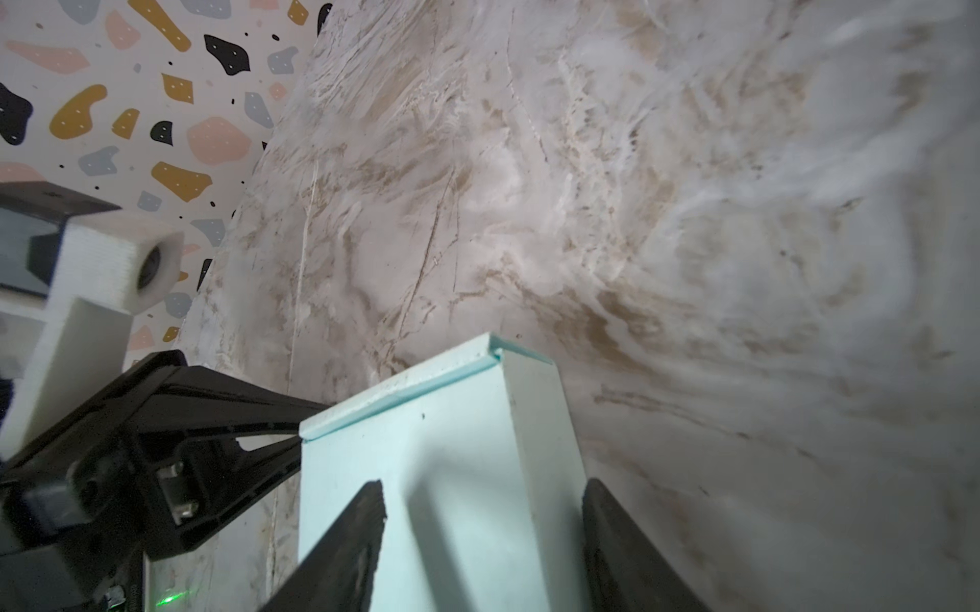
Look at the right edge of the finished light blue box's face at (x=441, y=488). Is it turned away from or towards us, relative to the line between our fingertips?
Towards us.
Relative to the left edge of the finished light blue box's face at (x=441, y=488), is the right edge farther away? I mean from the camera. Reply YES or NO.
NO
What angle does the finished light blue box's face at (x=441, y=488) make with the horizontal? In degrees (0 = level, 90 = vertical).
1°.
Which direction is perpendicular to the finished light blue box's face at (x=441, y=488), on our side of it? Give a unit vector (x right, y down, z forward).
[-0.57, -0.22, -0.80]
